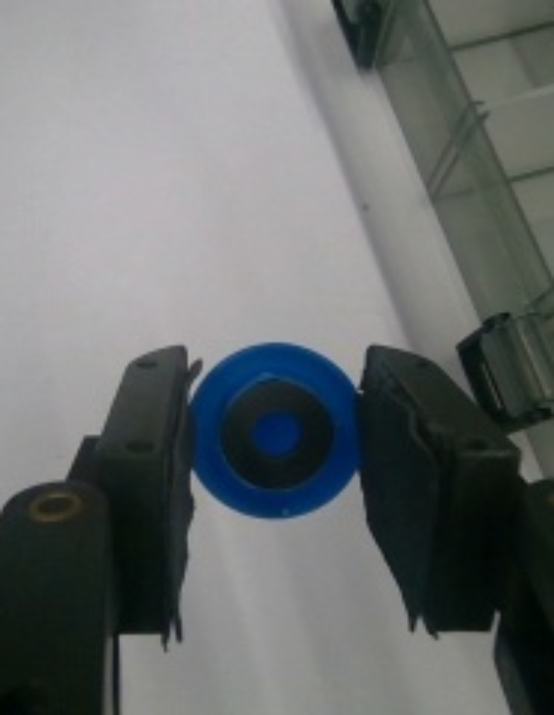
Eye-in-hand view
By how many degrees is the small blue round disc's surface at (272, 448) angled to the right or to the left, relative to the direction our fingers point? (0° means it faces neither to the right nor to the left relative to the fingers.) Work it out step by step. Normal (right, down, forward): x=0.10, y=0.06, z=-0.99
Fingers: x=-0.09, y=-0.31, z=0.95
Result: 0 degrees
